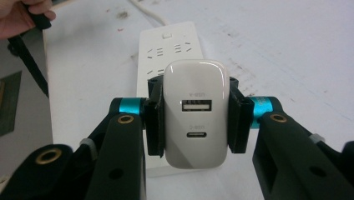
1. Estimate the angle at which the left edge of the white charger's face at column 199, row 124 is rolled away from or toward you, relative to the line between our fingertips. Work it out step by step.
Normal (right, down, forward): x=-0.04, y=0.07, z=-1.00
Line between the fingertips: x=1.00, y=0.01, z=0.01
Result: 3° away
